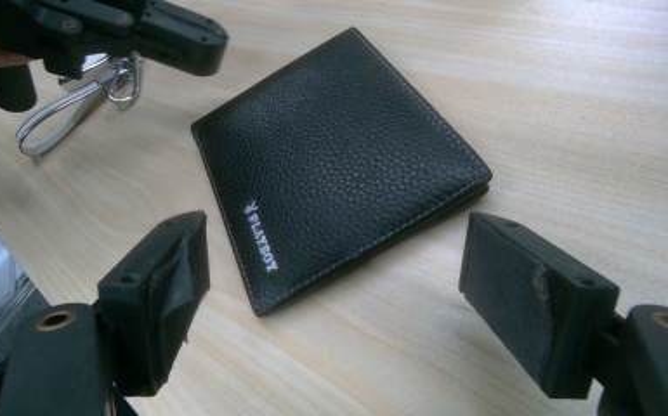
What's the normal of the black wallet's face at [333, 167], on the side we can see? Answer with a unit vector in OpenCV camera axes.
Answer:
x=-0.30, y=-0.46, z=-0.84
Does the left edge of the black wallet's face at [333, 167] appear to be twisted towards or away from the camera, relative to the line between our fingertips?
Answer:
away
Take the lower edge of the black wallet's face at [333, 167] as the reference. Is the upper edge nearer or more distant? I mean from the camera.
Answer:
more distant
